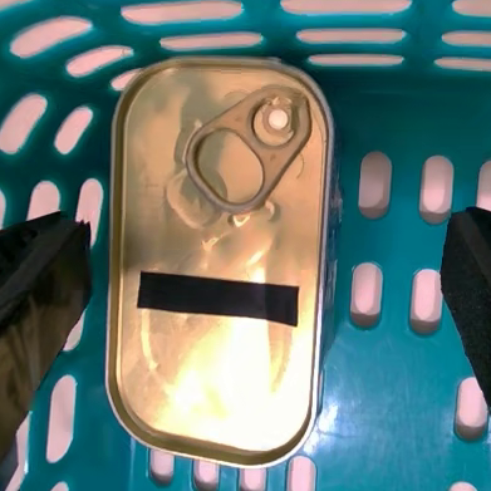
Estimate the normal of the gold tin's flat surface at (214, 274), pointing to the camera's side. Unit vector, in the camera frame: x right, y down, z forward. x=-0.26, y=0.18, z=-0.95
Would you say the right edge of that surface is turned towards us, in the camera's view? Yes.
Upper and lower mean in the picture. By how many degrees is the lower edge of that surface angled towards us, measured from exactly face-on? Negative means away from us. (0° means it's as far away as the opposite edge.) -14
